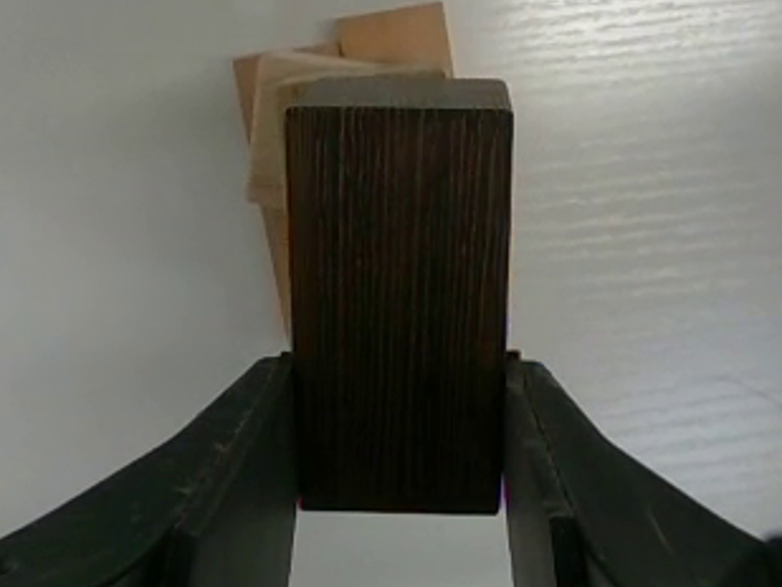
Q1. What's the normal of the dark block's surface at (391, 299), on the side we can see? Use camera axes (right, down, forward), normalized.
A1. x=-0.09, y=0.32, z=-0.94

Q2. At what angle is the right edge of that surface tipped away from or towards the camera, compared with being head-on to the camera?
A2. 5 deg towards

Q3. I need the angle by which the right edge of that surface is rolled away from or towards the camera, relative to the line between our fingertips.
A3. 2 deg towards

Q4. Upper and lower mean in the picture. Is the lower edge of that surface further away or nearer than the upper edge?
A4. further away

